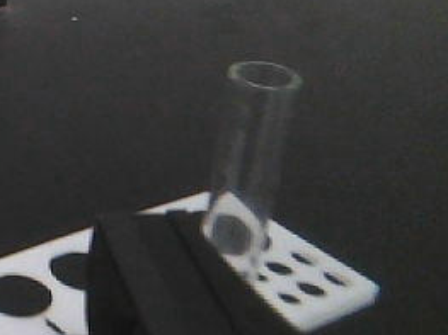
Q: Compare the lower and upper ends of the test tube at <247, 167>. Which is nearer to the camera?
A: upper
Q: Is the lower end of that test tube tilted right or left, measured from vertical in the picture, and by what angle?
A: 10 degrees left
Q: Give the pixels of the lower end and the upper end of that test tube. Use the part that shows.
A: <229, 273> and <265, 61>
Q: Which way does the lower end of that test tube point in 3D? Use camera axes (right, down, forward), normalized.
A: (-0.12, 0.76, 0.64)
